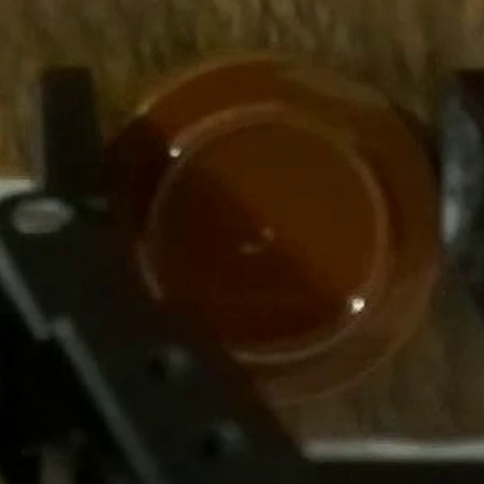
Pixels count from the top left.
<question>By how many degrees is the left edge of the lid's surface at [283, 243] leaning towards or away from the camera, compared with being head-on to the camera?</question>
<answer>7 degrees towards</answer>
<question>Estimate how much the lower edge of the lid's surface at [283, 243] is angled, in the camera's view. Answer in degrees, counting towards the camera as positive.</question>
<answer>-12</answer>
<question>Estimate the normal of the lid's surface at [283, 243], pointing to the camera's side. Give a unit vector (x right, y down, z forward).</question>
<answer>(0.08, 0.21, -0.97)</answer>
